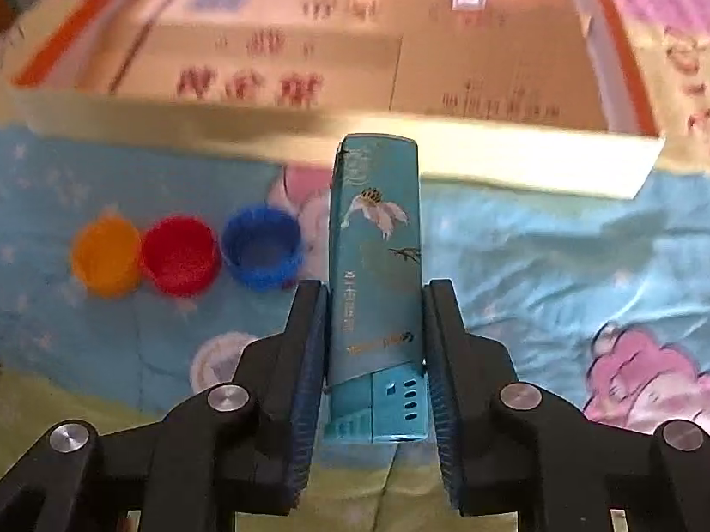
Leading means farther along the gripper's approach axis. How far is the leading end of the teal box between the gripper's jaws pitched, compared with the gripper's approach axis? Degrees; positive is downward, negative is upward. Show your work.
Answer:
Ends: upper (370, 134); lower (380, 441)
Axis, lower to upper (right, down, forward): x=-0.01, y=-0.92, z=0.39
Fingers: x=0.04, y=-0.44, z=0.89
Result: -40
